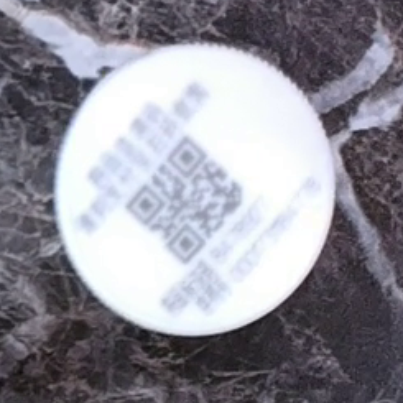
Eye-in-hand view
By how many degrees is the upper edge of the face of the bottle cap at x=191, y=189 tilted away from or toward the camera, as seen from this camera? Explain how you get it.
Normal (right, down, forward): [0.07, 0.13, -0.99]
Result: toward by 7°

